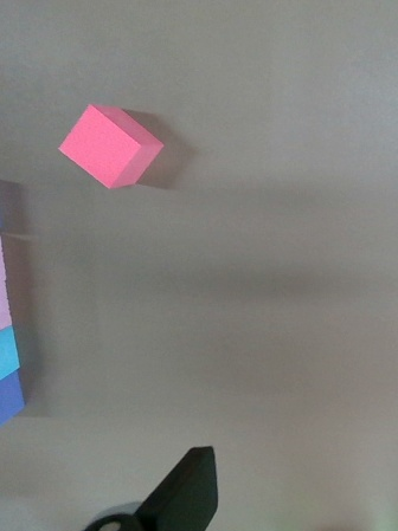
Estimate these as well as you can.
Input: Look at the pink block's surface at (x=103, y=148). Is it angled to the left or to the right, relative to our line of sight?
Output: to the left
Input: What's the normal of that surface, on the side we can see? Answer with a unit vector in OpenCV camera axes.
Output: x=-0.31, y=0.25, z=-0.92
